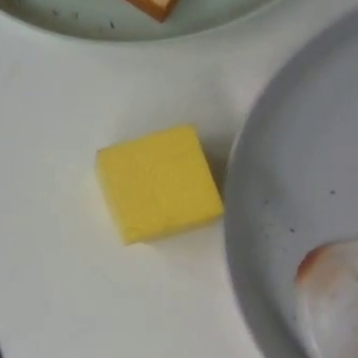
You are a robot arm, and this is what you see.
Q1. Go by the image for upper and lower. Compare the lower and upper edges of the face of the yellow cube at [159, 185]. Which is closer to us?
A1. Lower.

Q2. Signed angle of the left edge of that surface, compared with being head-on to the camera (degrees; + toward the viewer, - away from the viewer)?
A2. 4

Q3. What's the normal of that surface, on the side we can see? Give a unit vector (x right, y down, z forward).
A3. [0.09, -0.17, -0.98]

